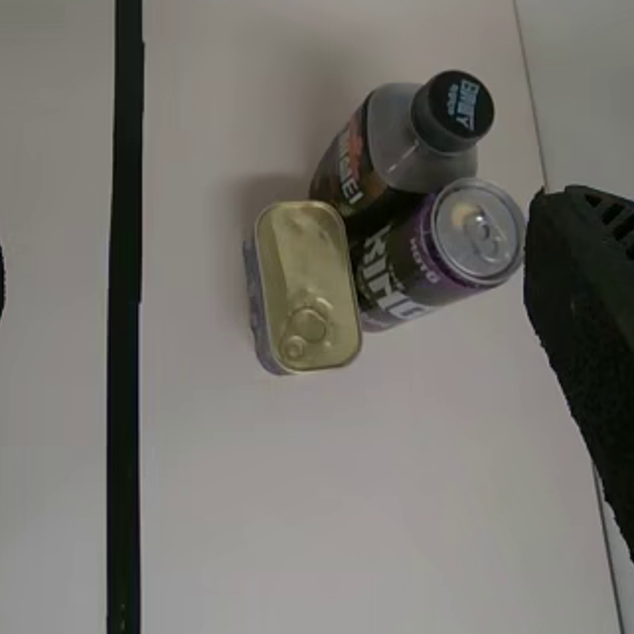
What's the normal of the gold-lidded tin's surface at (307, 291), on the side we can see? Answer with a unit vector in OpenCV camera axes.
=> x=0.23, y=-0.13, z=-0.97
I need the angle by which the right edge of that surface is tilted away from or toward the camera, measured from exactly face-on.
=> 13 degrees away from the camera
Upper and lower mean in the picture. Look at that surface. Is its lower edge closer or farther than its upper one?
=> Closer
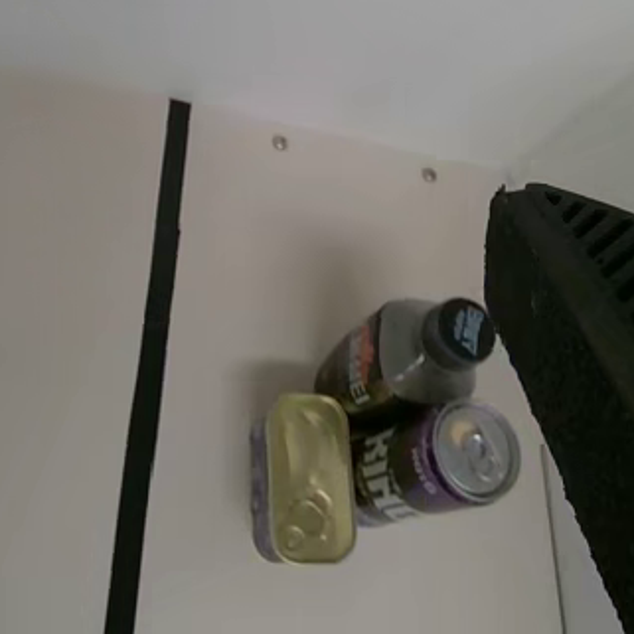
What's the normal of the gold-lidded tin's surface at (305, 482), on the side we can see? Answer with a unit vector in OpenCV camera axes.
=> x=0.30, y=-0.29, z=-0.91
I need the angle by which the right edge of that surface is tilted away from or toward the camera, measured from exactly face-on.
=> 17 degrees away from the camera
